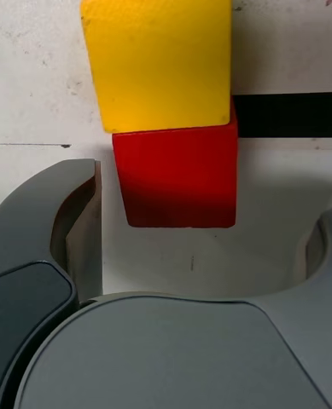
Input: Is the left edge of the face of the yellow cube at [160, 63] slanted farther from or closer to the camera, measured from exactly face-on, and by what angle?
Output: 4 deg farther from the camera
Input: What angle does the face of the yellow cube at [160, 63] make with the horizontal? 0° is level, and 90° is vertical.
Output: 2 deg
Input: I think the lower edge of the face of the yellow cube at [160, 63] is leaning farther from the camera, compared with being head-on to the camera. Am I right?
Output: Yep
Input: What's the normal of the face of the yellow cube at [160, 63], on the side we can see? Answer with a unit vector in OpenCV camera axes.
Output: (-0.06, 0.59, -0.80)
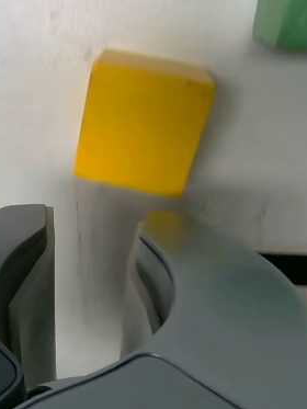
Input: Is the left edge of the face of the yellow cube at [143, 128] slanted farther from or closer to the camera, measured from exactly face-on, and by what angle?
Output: 0 deg
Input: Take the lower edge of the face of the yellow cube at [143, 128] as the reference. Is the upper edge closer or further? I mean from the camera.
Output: Closer
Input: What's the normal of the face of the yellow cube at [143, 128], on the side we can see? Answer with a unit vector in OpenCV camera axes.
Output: (0.02, 0.38, -0.92)
